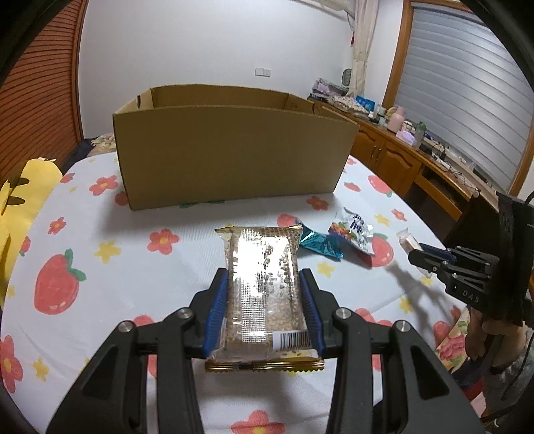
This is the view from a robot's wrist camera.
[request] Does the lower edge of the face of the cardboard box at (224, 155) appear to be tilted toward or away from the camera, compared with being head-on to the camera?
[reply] away
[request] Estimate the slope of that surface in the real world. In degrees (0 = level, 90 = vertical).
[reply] 87°
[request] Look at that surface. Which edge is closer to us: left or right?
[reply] left
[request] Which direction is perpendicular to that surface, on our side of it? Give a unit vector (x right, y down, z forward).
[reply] x=0.34, y=0.69, z=-0.63
